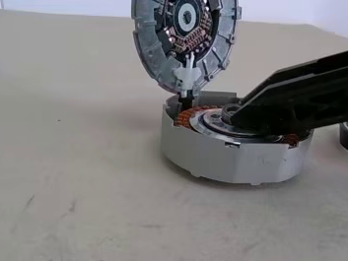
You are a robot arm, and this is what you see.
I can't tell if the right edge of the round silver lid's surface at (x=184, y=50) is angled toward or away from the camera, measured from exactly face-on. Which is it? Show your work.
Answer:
Normal (right, down, forward): [0.45, 0.11, -0.89]
Result: Away.
